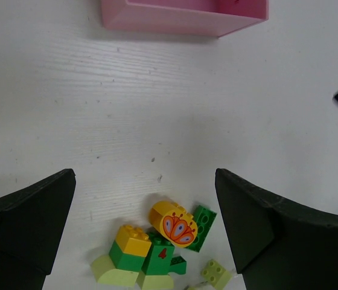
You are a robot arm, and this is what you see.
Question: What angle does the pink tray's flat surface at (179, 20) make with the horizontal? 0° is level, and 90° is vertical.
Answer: 89°

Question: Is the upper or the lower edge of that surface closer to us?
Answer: The upper edge

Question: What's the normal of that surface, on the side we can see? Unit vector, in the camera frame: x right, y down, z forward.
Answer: (0.05, 0.98, 0.20)

